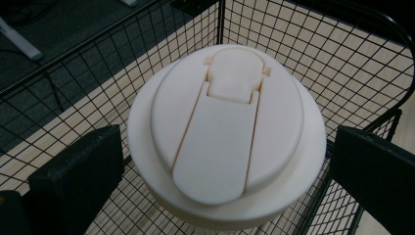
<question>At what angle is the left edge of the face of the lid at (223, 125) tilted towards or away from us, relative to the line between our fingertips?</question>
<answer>1° towards.</answer>
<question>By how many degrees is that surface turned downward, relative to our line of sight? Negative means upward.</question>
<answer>-28</answer>
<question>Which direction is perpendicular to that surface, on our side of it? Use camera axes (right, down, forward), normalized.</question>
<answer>[0.01, -0.50, -0.87]</answer>
